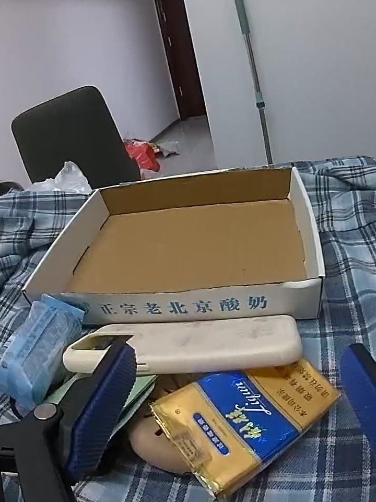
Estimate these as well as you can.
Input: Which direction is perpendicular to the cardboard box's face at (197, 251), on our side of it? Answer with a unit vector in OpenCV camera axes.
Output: (-0.22, -0.78, -0.59)
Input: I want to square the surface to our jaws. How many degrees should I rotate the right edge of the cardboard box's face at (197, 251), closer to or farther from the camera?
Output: turn it farther from the camera by 8 deg
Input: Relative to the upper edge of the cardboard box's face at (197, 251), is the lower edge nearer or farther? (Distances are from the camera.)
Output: nearer
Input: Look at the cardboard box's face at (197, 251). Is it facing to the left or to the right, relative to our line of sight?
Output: to the left
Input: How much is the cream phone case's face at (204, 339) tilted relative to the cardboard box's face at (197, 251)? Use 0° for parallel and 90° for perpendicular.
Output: 33 deg
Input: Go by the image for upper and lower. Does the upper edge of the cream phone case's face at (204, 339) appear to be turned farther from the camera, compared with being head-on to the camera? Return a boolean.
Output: true
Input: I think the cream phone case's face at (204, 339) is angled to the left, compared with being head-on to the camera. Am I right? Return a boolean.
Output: true
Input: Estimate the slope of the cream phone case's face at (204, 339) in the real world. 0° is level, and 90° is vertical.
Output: 31 deg
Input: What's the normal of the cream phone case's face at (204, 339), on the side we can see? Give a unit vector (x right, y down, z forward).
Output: (-0.13, -0.99, -0.06)
